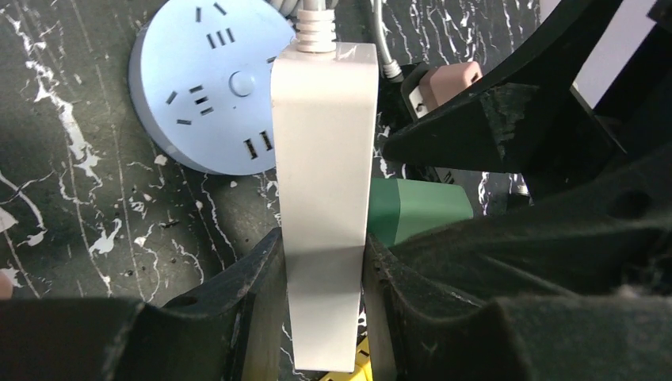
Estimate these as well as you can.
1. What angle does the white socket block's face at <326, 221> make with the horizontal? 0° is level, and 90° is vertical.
49°
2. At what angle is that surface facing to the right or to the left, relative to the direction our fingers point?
2° left
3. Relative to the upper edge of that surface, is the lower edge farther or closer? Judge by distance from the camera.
Farther
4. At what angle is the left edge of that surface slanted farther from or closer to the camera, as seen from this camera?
2° farther
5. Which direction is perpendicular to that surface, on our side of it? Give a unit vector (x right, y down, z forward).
x=-0.01, y=0.57, z=-0.82
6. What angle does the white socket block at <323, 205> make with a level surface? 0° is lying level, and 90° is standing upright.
22°
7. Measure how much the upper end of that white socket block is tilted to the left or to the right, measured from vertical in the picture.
1° right
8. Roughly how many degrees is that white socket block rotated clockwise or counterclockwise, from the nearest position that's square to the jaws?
1° CW
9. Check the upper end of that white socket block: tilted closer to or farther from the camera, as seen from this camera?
Closer
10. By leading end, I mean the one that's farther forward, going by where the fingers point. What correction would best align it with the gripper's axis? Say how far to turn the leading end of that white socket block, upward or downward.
Turn it 75° down
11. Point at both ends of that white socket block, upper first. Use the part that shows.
<324, 42> and <321, 371>
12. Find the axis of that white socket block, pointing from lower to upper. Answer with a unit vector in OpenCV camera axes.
x=0.03, y=-0.82, z=-0.57
